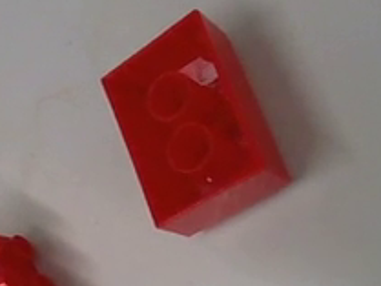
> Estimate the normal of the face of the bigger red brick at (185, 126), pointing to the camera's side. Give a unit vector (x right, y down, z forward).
x=-0.40, y=-0.25, z=-0.88
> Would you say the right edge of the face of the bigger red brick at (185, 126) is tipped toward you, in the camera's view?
yes
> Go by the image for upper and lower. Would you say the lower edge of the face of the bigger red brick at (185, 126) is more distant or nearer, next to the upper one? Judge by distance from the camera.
nearer
